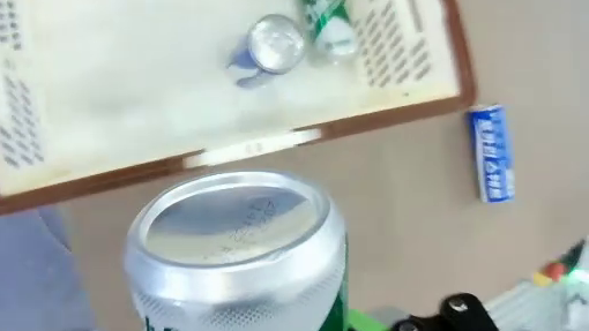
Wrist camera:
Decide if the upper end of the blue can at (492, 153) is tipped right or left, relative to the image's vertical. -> left
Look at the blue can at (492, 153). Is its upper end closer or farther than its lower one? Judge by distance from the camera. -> closer
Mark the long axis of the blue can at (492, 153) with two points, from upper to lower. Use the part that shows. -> (484, 104) and (498, 202)
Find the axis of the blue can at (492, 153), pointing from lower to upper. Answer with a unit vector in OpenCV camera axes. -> x=-0.21, y=-0.97, z=-0.11
